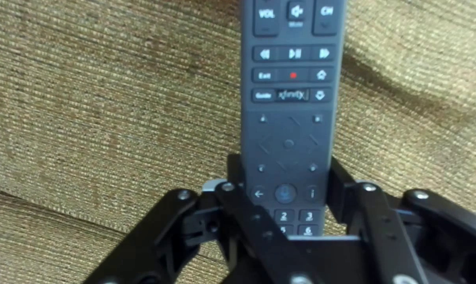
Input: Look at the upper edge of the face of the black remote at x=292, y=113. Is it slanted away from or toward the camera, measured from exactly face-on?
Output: toward
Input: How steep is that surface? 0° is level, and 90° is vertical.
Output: 1 degree
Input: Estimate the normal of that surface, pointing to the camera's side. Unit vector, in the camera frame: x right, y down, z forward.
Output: (0.03, 0.31, -0.95)
